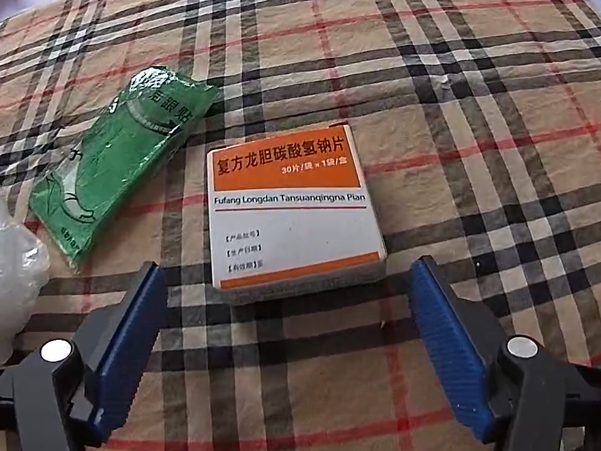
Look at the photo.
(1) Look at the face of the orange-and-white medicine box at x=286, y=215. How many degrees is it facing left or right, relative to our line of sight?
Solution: left by 10 degrees
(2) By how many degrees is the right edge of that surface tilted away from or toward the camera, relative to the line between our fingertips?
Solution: toward the camera by 9 degrees
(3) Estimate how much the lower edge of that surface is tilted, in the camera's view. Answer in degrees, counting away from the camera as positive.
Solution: -25
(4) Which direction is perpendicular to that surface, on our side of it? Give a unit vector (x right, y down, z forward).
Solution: [-0.13, -0.39, -0.91]
